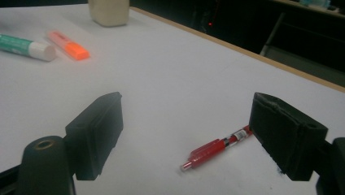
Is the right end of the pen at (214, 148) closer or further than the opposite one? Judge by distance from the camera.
Further
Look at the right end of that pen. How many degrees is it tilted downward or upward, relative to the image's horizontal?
Up by 28 degrees
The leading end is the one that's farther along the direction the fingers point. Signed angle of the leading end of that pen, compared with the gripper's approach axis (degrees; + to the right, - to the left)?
58
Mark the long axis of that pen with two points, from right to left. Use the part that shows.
(250, 129) and (179, 167)
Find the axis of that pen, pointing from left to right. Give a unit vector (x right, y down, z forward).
[0.84, -0.24, 0.48]
